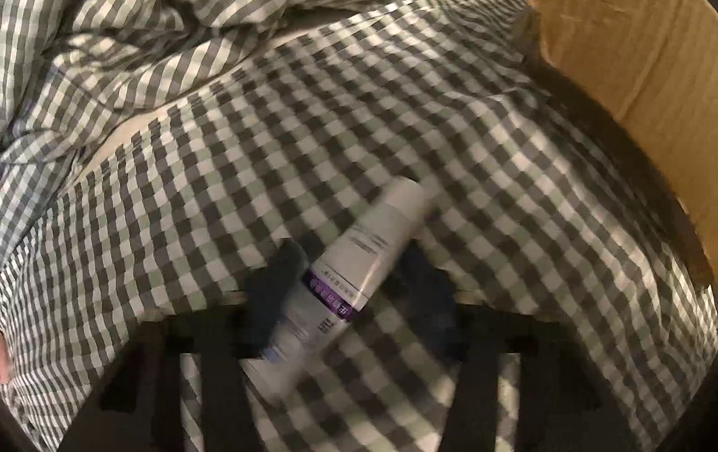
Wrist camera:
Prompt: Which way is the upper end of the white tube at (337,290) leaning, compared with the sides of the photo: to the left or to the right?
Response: Right.

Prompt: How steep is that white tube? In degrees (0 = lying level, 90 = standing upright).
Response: 3°.

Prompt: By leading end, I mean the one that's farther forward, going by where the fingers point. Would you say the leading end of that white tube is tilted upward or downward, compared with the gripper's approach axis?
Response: Up.

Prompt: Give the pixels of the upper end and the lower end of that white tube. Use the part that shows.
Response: (413,180) and (254,391)

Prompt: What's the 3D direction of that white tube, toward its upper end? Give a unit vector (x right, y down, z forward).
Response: (0.57, -0.79, 0.23)

